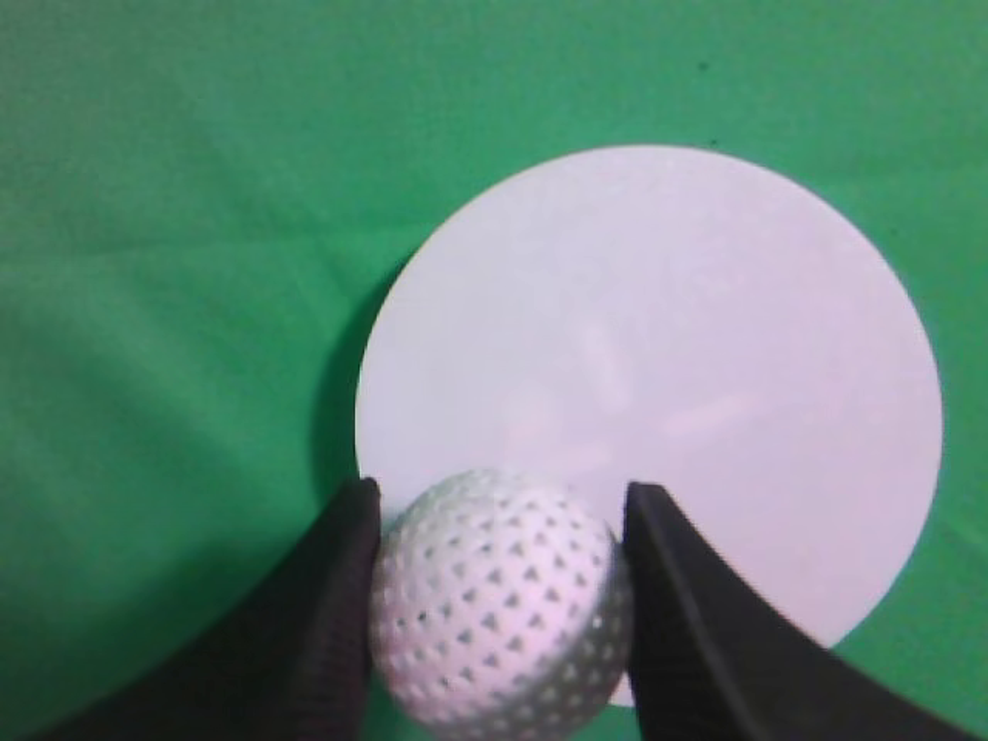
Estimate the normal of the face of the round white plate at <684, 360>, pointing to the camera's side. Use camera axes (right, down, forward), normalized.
x=-0.18, y=0.18, z=-0.97

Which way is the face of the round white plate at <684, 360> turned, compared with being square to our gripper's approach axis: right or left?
Left.

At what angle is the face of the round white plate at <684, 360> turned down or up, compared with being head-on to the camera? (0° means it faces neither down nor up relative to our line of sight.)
10° down.

